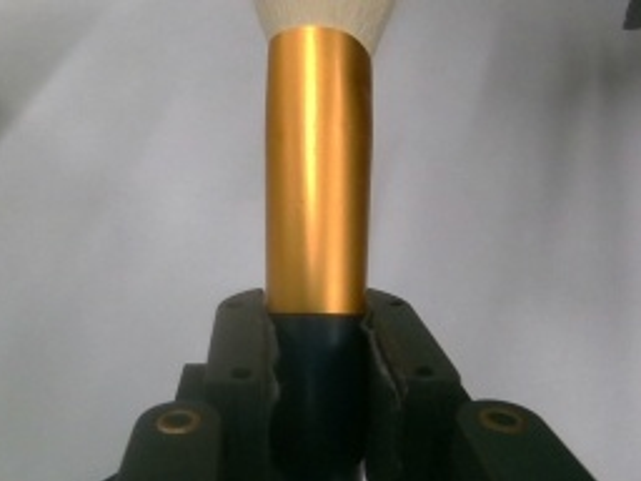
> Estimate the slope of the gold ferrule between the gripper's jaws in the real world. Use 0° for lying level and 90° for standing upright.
31°
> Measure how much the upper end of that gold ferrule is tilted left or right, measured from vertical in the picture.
1° left
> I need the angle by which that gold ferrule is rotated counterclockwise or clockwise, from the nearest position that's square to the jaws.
1° counterclockwise
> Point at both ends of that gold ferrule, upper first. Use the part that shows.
(317, 27) and (320, 314)
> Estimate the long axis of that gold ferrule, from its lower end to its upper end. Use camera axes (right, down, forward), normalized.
x=-0.01, y=-1.00, z=0.03
